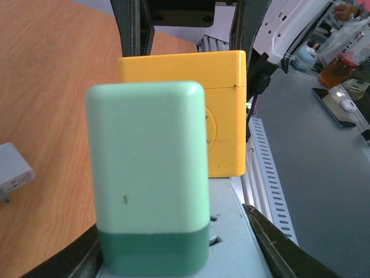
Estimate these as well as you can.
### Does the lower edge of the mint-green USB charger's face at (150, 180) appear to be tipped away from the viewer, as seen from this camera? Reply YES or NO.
YES

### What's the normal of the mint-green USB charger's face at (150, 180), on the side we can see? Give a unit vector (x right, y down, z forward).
(-0.01, 0.13, -0.99)

